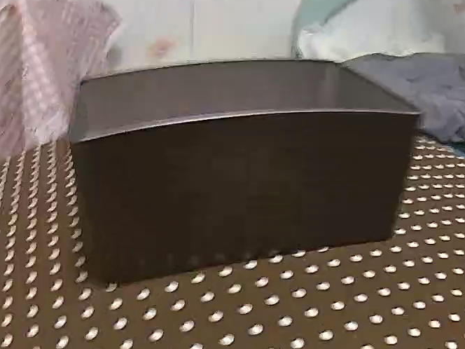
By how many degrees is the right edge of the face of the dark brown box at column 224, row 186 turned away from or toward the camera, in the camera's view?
away by 16 degrees
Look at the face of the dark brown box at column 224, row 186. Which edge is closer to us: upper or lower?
upper
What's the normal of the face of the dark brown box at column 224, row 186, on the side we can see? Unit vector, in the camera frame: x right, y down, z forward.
(0.26, 0.44, -0.86)
